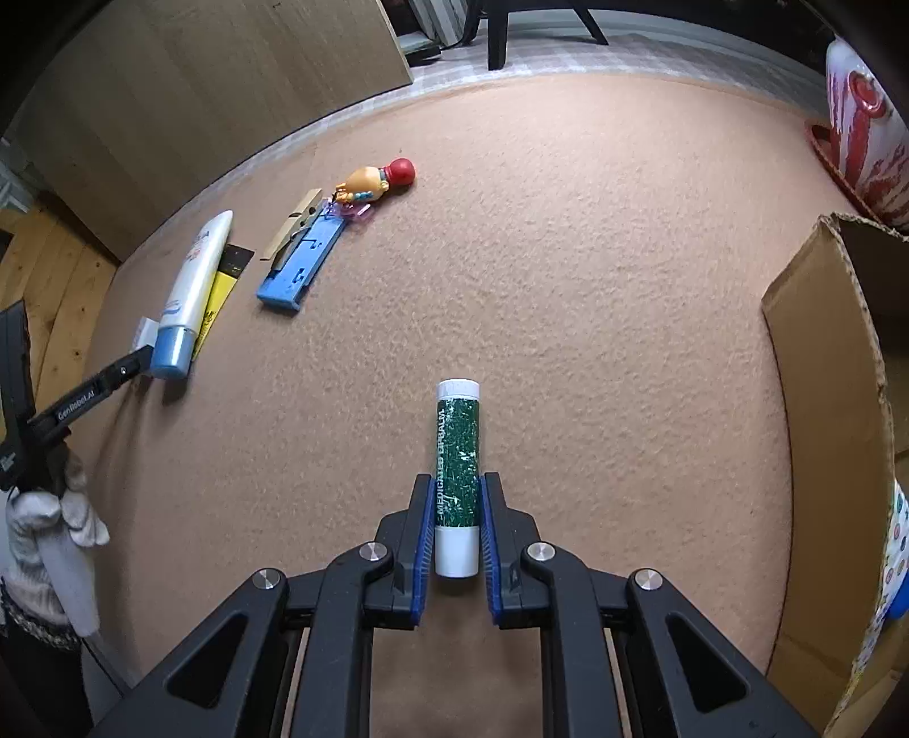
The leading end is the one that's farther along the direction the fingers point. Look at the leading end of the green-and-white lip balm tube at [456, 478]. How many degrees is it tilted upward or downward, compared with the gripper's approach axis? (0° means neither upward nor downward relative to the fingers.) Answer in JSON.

{"direction": "up", "degrees": 57}

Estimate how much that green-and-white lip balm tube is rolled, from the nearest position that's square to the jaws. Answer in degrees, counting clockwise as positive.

2

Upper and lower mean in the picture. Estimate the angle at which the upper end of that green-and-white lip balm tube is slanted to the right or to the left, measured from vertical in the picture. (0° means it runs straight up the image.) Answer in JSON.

{"direction": "right", "degrees": 2}

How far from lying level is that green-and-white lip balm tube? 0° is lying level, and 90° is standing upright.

3 degrees

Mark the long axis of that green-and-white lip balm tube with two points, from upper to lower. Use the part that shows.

[459, 379] and [453, 577]

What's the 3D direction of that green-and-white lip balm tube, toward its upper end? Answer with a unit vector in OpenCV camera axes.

(0.03, -0.93, 0.38)

